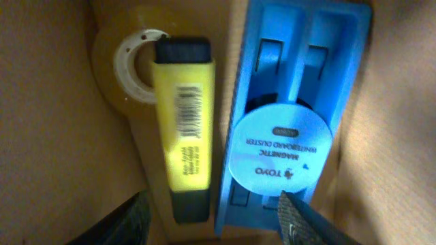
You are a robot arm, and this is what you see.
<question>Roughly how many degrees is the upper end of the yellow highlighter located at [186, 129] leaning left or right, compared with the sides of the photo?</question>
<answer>left by 2°</answer>
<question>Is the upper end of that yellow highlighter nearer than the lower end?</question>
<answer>yes</answer>
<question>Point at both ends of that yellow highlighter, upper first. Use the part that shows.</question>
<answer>[183, 37] and [189, 223]</answer>
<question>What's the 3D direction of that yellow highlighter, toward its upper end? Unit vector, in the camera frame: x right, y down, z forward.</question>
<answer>[0.05, -0.84, -0.54]</answer>
